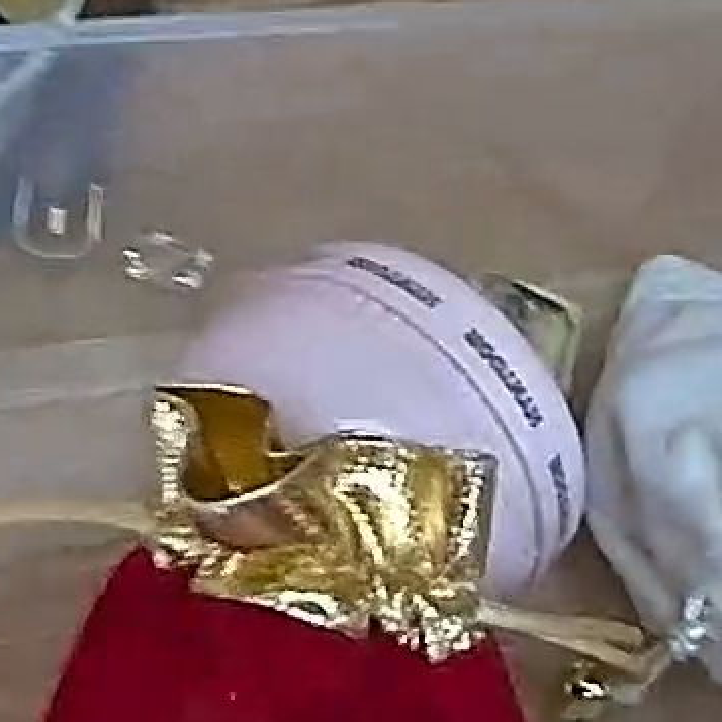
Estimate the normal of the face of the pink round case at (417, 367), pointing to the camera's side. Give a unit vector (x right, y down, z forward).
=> [0.21, -0.29, -0.93]
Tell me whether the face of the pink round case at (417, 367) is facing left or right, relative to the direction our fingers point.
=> right
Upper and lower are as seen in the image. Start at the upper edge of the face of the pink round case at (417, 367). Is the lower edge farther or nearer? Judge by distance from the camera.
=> nearer
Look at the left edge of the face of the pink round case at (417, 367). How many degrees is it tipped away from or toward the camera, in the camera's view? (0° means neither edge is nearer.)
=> toward the camera by 15 deg
